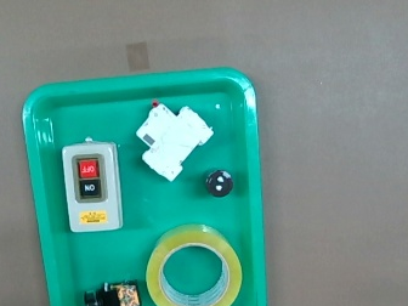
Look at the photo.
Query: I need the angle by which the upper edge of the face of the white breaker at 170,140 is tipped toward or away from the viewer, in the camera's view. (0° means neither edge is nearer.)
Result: away by 1 deg
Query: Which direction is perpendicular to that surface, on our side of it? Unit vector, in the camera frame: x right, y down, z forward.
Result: (0.06, 0.00, -1.00)
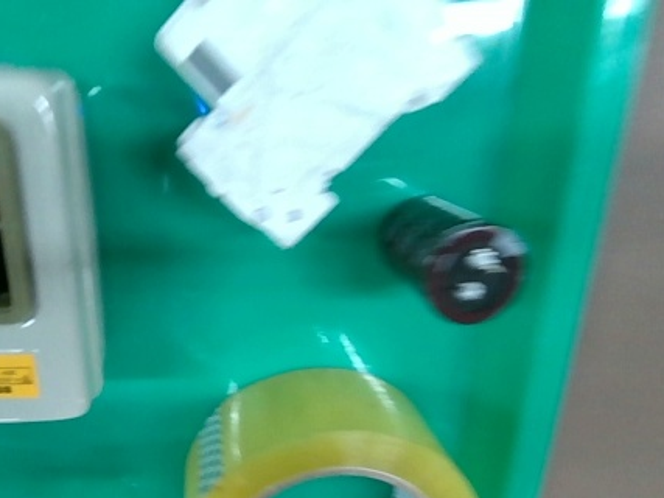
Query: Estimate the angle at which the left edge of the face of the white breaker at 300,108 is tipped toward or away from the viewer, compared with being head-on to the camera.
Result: toward by 8 deg
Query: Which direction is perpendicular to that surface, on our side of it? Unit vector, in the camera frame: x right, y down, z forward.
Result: (0.19, 0.22, -0.96)
